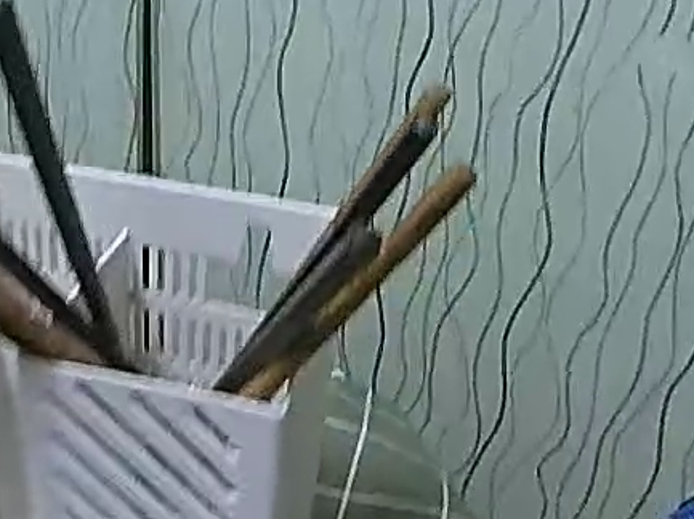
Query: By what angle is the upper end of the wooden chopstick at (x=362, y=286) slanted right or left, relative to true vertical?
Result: Right by 27 degrees
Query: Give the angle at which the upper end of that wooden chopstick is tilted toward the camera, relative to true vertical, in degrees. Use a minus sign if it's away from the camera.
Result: 14
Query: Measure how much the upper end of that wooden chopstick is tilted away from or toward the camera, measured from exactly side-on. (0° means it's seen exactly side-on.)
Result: Toward the camera by 41 degrees
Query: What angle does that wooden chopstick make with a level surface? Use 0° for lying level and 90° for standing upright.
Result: 60 degrees
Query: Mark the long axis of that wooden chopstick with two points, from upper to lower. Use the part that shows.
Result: (x=470, y=166) and (x=252, y=405)
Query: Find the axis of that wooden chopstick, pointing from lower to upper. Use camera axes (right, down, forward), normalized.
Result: x=0.51, y=-0.59, z=-0.63
